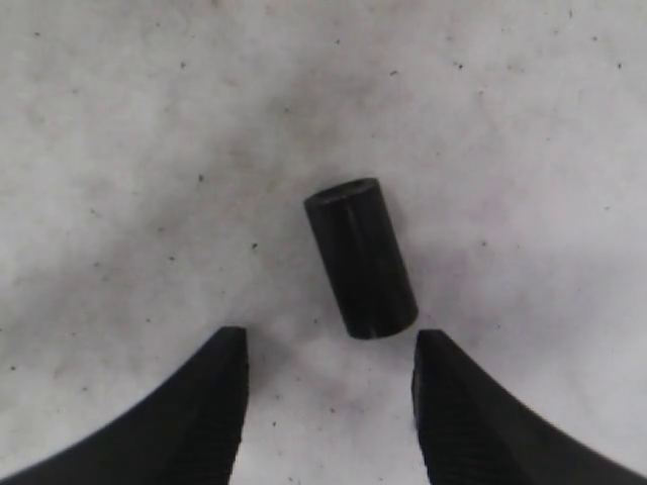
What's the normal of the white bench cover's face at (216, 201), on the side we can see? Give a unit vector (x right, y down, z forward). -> (0.15, 0.20, -0.97)
